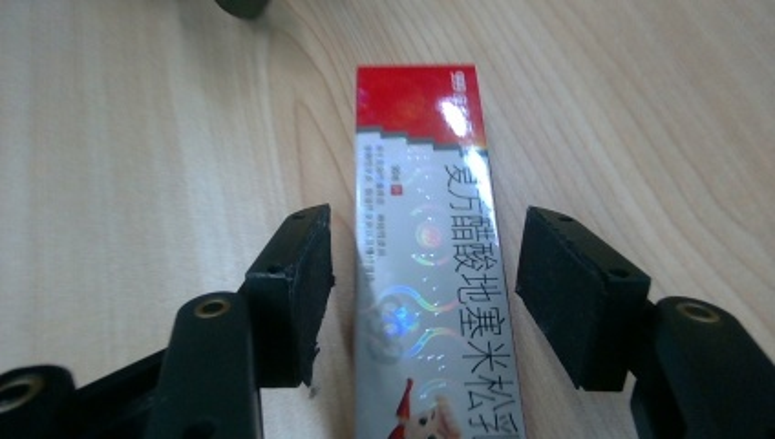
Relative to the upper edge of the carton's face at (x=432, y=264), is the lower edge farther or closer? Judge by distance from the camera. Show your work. Normal (right, down, forward): x=-0.02, y=-0.36, z=-0.93
Result: Closer.
